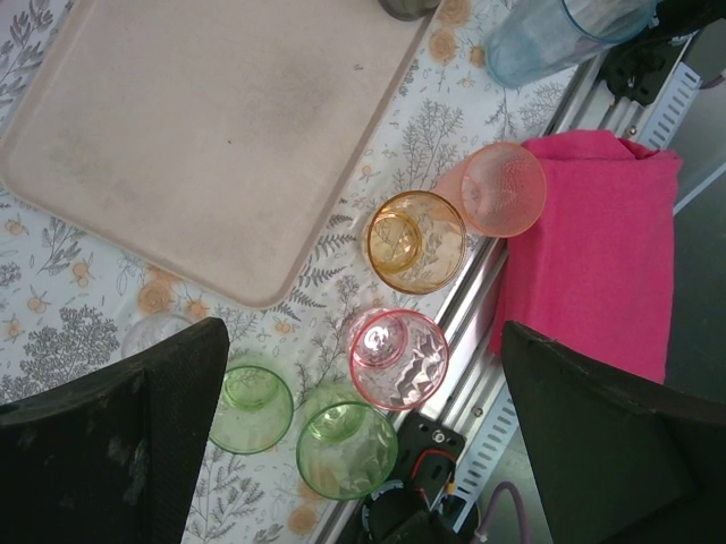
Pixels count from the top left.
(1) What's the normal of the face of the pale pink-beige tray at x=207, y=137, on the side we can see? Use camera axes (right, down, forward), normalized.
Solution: (0.20, 0.07, -0.98)
